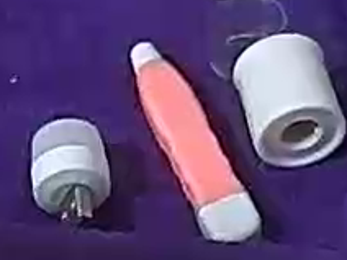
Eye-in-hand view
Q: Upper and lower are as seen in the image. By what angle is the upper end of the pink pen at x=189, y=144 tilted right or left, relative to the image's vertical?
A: 27 deg left.
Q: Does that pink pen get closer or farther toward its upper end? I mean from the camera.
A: Farther.
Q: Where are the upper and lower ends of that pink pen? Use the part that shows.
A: x=138, y=44 and x=240, y=244
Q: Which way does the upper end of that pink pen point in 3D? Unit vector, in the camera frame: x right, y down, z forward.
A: [-0.34, -0.68, 0.64]
